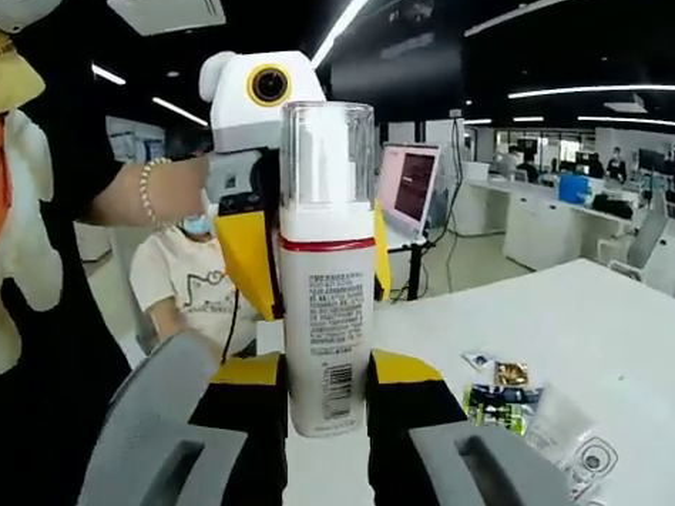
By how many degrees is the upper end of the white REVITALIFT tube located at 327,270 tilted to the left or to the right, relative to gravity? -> 2 degrees to the right
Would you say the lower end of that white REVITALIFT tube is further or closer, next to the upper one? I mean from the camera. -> further
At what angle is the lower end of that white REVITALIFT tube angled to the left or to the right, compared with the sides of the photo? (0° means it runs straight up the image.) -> 1 degree to the left
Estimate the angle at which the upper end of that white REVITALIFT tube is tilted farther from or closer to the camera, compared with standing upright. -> 6 degrees farther from the camera
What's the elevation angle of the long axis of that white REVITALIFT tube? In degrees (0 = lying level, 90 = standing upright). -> 83 degrees
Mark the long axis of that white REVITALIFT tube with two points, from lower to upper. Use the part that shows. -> 326,435 and 329,102
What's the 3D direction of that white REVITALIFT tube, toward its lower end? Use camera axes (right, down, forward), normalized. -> x=-0.02, y=0.97, z=0.22
